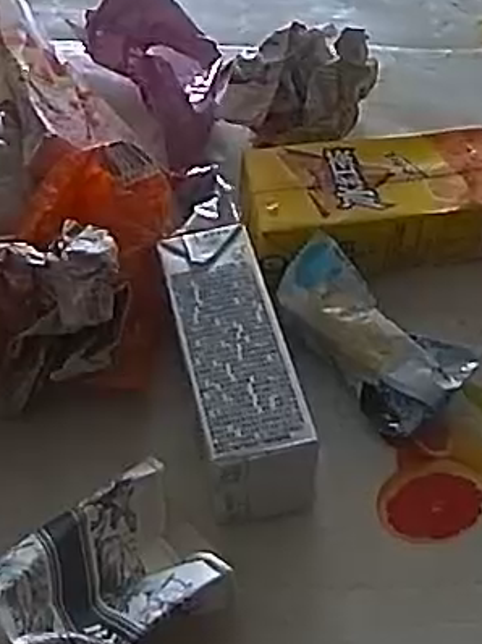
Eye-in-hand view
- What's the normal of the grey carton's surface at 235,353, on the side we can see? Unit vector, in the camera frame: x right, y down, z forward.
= (-0.02, -0.62, -0.79)
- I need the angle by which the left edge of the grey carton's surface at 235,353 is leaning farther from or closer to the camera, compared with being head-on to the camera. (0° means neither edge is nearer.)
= Farther by 2 deg.
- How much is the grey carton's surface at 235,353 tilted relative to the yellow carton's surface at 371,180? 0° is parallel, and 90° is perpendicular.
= 4 deg.
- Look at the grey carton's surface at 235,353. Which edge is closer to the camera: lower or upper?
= Lower.
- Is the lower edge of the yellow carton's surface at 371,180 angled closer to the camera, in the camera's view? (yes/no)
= Yes.
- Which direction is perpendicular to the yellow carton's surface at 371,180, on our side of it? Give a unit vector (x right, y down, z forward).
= (0.04, -0.62, -0.78)
